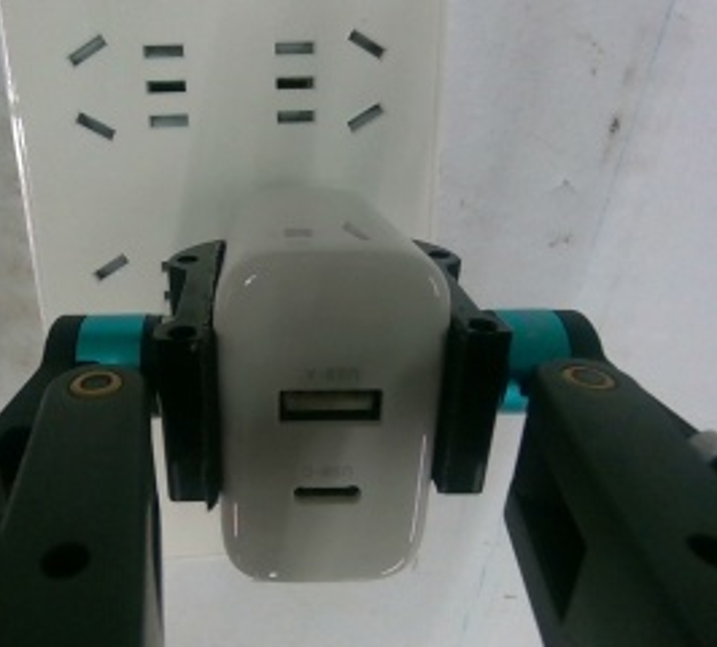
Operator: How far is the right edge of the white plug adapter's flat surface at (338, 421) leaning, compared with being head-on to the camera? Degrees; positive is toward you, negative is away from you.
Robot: -10
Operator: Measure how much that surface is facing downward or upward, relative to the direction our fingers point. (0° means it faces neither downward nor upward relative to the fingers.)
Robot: 3° upward.
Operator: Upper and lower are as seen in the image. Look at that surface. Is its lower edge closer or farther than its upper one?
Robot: Farther.
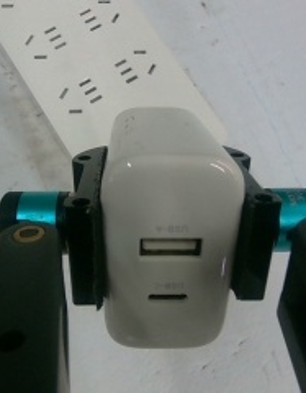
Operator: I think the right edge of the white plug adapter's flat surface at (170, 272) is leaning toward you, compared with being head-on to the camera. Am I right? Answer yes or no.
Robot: No.
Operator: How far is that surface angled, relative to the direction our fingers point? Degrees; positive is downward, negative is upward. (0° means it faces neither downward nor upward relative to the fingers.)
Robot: 9
